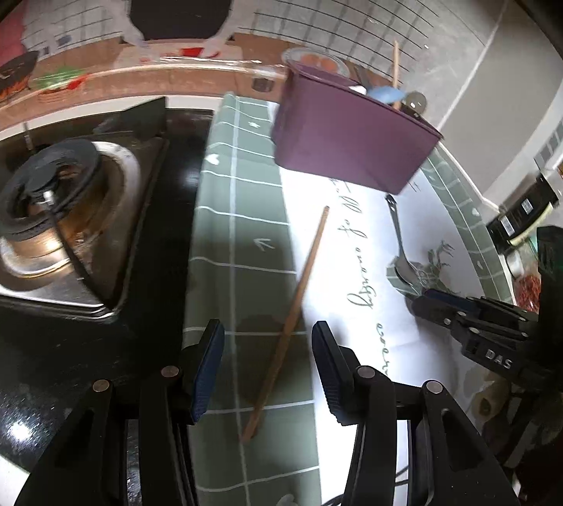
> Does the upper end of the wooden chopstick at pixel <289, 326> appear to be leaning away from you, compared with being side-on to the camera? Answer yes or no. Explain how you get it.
Ends: upper <326, 205>; lower <244, 443>
Axis, lower to upper (right, down, forward): (0.30, -0.73, 0.61)
Result: yes
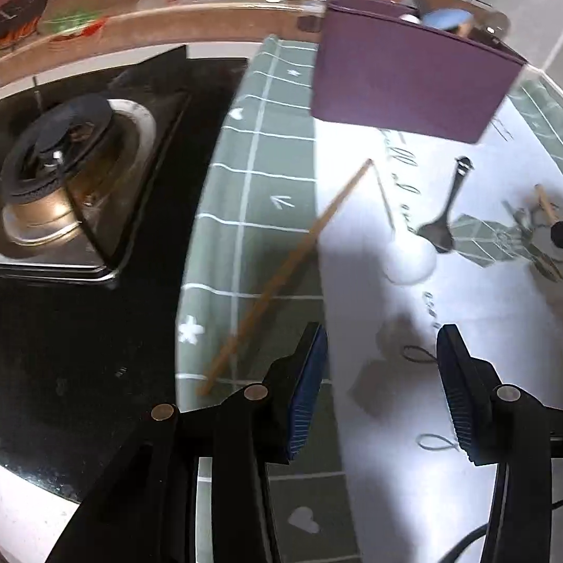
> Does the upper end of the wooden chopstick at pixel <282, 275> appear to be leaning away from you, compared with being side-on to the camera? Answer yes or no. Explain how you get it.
Ends: upper <371, 159>; lower <200, 395>
Axis, lower to upper (right, down, forward): (0.54, -0.73, 0.43)
Result: yes
